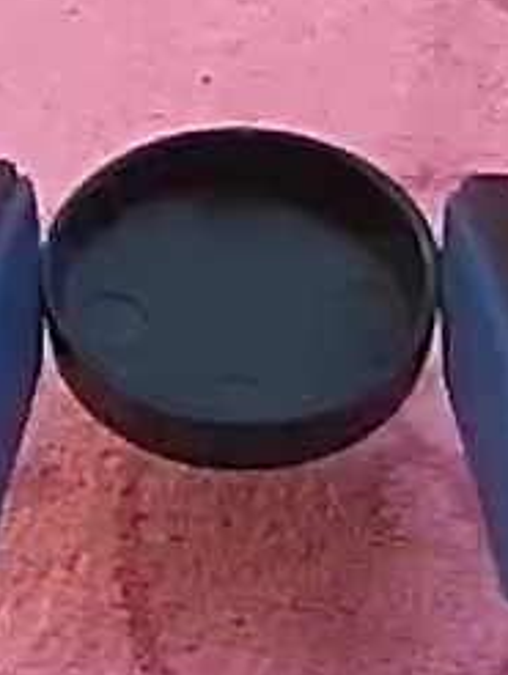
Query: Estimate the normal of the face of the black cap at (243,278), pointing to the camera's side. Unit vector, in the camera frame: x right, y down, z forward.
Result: x=0.05, y=-0.09, z=-1.00
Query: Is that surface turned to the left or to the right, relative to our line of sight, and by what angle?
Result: 2 degrees to the right
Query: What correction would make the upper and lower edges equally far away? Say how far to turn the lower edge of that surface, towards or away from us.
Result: turn it 7 degrees away from us
